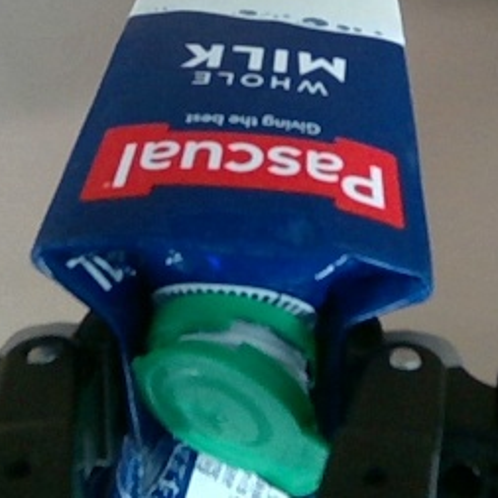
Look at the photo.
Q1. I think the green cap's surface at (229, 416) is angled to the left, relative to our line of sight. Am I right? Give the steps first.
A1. Normal (right, down, forward): x=-0.27, y=0.69, z=-0.68
Result: Yes

